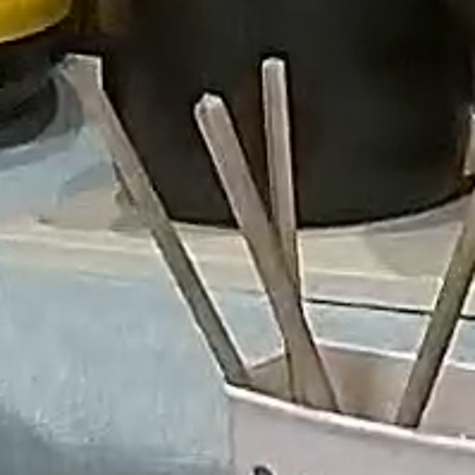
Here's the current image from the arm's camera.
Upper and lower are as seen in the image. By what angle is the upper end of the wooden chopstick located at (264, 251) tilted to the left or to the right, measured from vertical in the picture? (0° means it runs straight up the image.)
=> Left by 21 degrees.
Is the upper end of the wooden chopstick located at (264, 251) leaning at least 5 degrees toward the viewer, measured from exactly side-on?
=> Yes.
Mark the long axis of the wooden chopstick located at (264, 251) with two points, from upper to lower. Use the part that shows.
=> (205, 92) and (325, 409)
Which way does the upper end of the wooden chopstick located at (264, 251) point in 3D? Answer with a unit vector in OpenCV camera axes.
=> [-0.32, -0.82, -0.47]
